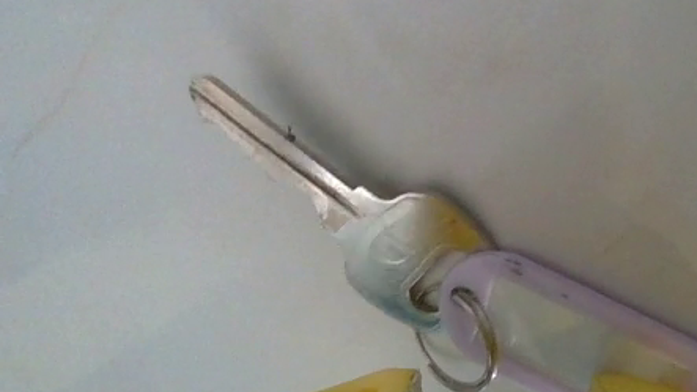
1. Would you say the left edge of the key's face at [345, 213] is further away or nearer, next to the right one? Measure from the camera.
further away
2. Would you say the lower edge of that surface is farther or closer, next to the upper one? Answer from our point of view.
farther
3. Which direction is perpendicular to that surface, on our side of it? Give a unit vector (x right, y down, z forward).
x=-0.54, y=0.25, z=-0.80
